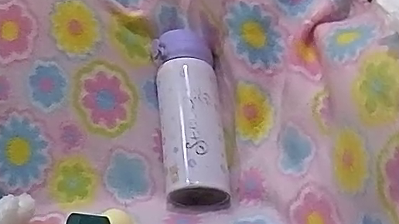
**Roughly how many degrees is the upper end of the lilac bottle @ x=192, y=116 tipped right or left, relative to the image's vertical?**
Left by 7 deg.

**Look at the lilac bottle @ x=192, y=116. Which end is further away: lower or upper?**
The upper end.

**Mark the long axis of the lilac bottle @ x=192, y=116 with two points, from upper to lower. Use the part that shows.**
x=179, y=29 and x=201, y=205

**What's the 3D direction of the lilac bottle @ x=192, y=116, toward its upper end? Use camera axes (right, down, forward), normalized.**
(-0.07, -0.87, 0.49)

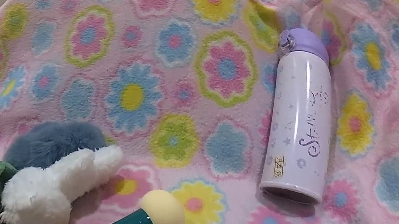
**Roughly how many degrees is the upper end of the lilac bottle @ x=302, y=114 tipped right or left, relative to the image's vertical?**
Right by 5 deg.

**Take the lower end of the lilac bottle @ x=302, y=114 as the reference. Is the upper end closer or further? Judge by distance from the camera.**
Further.

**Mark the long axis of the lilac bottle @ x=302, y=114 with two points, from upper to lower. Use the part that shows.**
x=303, y=28 and x=288, y=199

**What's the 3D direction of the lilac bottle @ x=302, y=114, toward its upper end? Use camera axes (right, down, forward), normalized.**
(0.25, -0.87, 0.41)

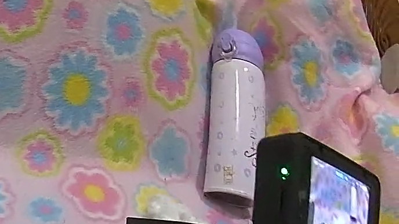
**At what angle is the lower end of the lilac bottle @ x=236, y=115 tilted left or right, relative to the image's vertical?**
Left by 4 deg.

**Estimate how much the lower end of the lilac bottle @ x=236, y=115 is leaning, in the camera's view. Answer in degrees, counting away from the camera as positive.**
-25

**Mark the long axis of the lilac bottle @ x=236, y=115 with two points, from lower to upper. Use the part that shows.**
x=226, y=202 and x=239, y=29

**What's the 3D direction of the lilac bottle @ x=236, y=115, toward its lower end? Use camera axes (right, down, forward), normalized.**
(-0.15, 0.90, -0.40)

